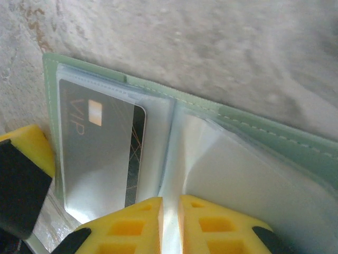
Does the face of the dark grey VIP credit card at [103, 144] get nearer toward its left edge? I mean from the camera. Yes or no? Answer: no
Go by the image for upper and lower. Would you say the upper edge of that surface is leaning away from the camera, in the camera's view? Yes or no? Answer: no
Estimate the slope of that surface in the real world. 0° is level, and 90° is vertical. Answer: 1 degree
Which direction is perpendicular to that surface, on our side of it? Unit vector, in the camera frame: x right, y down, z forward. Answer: (-0.54, 0.22, -0.81)
